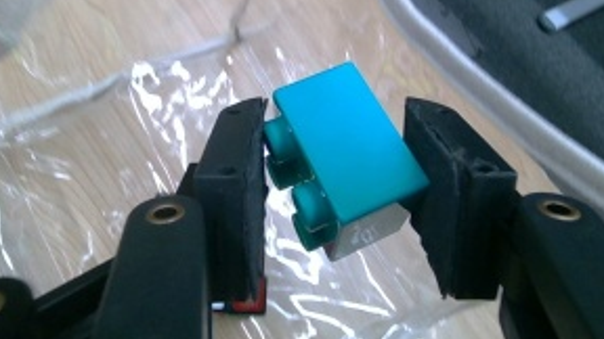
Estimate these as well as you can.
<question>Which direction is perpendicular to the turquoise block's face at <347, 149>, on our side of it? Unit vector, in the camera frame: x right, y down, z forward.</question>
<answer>x=-0.01, y=-0.39, z=-0.92</answer>
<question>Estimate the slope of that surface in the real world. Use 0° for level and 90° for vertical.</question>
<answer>16°.</answer>
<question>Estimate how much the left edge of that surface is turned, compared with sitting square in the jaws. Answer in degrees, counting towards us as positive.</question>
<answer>-2</answer>
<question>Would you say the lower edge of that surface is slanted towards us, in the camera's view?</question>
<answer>Yes.</answer>
